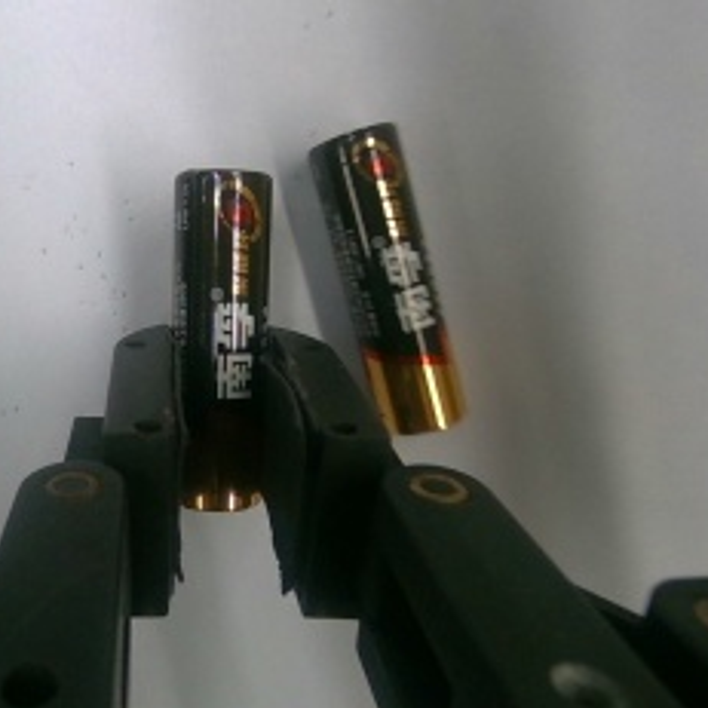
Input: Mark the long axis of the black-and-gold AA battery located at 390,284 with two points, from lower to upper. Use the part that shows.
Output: 428,431 and 351,134
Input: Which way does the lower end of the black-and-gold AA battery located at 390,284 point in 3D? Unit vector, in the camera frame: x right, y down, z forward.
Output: x=0.25, y=0.94, z=0.23
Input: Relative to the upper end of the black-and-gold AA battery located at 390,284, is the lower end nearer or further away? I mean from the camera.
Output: further away
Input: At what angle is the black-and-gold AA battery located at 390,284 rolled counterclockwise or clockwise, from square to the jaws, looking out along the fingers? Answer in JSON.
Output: {"direction": "counterclockwise", "degrees": 18}
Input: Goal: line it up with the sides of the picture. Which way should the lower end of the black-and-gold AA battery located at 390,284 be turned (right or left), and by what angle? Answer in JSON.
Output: {"turn": "left", "degrees": 15}
